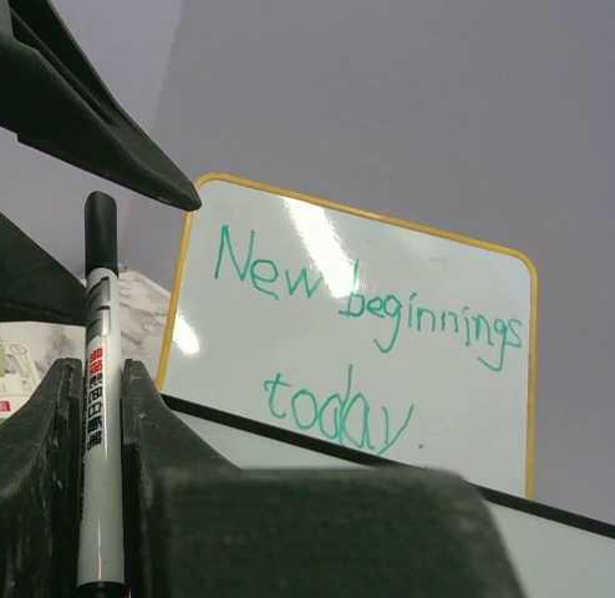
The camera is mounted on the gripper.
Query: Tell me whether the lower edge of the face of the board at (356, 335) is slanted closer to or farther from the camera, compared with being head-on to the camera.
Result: closer to the camera
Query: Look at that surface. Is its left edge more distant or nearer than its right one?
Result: nearer
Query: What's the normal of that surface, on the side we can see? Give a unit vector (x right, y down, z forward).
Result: [0.45, -0.19, -0.87]
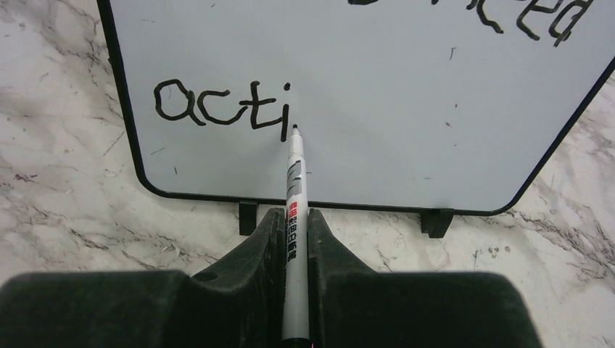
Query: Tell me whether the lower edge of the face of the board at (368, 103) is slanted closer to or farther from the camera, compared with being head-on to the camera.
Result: farther from the camera
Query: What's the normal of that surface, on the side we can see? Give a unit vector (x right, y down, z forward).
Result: [0.06, 0.61, -0.79]
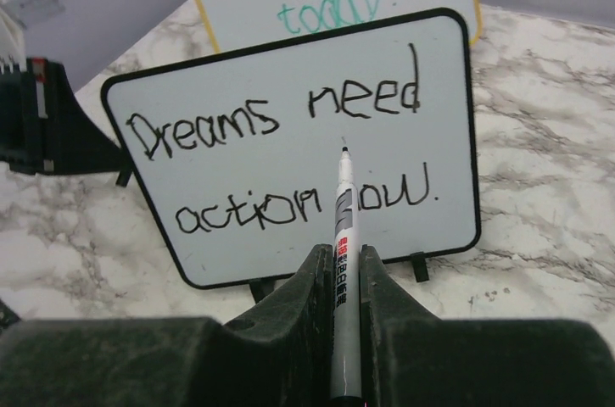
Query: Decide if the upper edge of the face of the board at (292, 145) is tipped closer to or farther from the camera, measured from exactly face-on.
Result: closer to the camera
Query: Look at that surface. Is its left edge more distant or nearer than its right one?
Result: more distant
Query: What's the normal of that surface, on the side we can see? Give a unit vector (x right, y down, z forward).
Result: [-0.16, 0.41, -0.90]
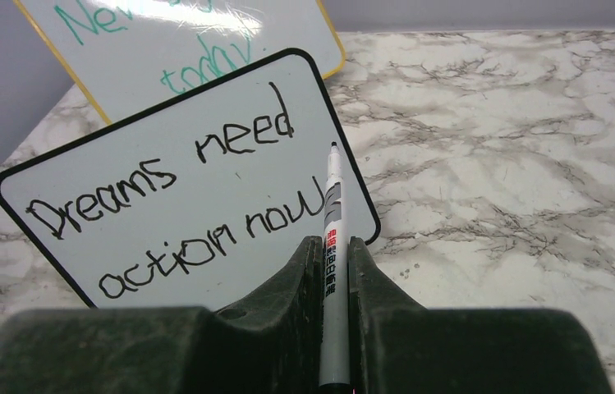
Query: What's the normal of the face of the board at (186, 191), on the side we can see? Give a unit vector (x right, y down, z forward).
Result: [0.08, 0.31, -0.95]
